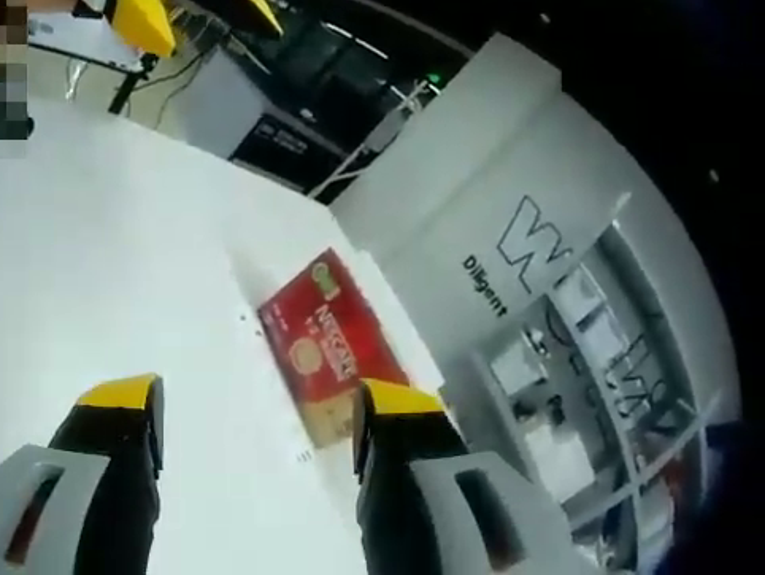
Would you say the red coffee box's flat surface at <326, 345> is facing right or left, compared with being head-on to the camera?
Left
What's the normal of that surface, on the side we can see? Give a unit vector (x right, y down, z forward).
(-0.42, -0.06, -0.90)
